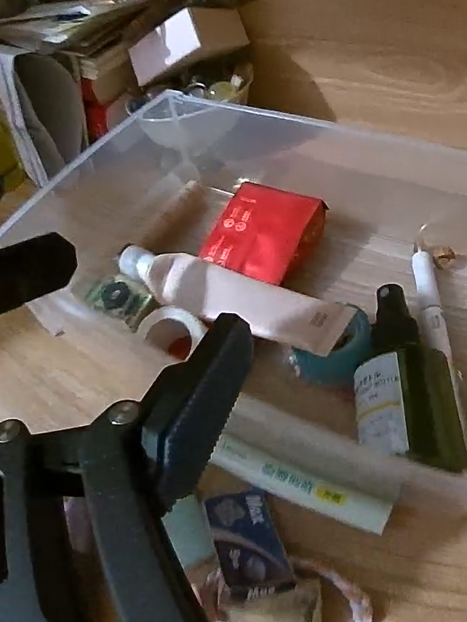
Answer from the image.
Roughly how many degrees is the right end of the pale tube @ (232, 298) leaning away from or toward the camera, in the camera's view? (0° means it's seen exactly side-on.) 36 deg toward the camera
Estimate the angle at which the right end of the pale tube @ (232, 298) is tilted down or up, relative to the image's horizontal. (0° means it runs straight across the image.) 19 deg down
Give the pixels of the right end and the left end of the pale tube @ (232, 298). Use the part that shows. (347, 333) and (120, 256)
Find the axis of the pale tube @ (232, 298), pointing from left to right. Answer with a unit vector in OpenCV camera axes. (0.80, 0.27, -0.54)
